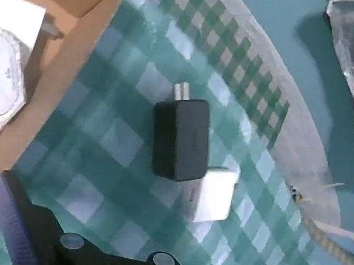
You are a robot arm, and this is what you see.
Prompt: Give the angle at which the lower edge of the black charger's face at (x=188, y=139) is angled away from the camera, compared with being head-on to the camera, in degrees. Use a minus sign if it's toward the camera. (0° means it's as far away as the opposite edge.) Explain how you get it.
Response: Normal (right, down, forward): (0.59, 0.04, -0.81)
Result: 4

